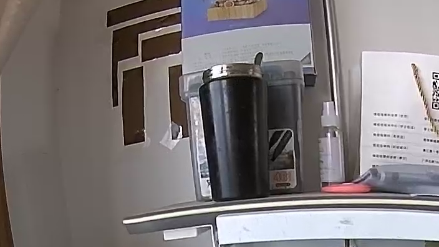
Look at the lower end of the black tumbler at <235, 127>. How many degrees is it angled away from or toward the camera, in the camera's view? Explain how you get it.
Ends: lower <243, 200>; upper <228, 56>
Axis, upper to lower (right, down, forward): [0.12, 0.98, -0.14]
Result: Toward the camera by 7°

